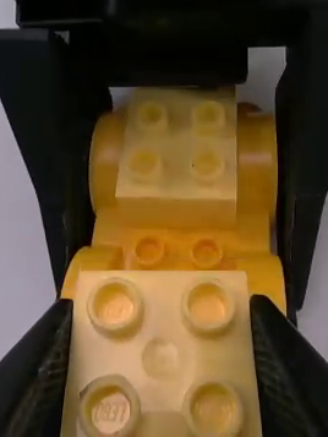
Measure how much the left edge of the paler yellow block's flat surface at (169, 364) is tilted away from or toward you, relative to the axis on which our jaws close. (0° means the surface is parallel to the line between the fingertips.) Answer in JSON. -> {"direction": "away", "degrees": 1}
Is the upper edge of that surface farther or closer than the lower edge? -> farther
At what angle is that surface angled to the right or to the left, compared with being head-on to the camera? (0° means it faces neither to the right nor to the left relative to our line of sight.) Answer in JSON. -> {"direction": "left", "degrees": 1}
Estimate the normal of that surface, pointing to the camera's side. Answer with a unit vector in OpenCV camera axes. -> x=-0.03, y=-0.43, z=-0.90
